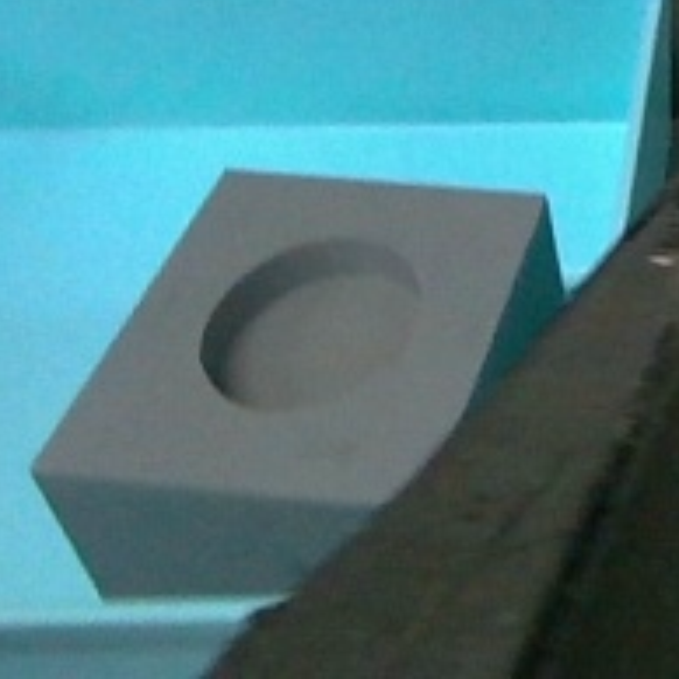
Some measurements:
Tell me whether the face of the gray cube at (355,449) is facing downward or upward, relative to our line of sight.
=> Upward.
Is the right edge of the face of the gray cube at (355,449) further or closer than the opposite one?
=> Closer.
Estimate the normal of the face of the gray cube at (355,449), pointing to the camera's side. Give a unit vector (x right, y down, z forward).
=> x=-0.23, y=-0.64, z=-0.73
